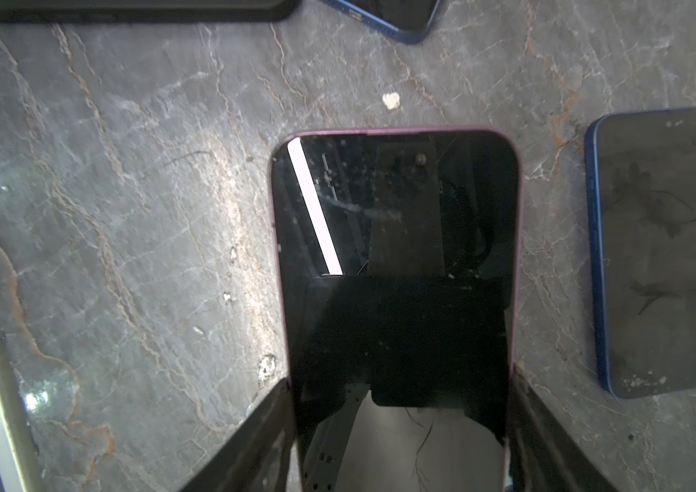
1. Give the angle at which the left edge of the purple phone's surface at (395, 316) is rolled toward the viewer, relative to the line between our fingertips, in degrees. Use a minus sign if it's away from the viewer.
-1
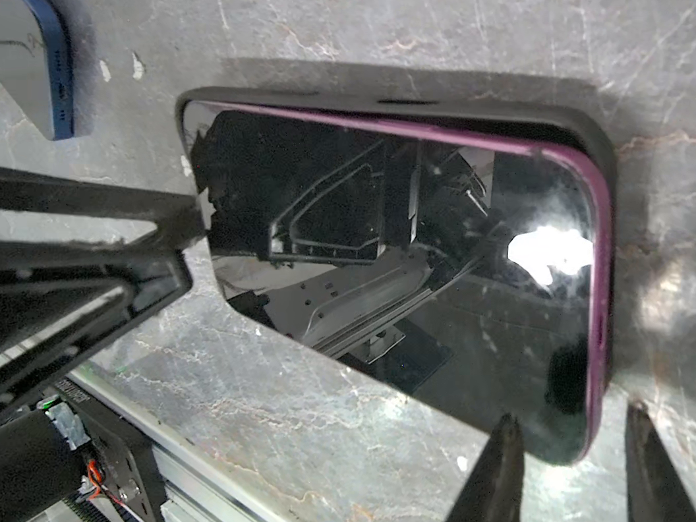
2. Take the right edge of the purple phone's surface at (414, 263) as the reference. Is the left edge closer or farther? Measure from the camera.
Farther
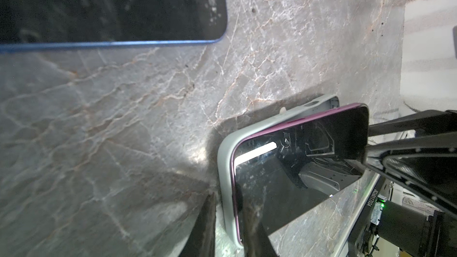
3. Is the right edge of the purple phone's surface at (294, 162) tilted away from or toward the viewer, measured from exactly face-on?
Away from the viewer
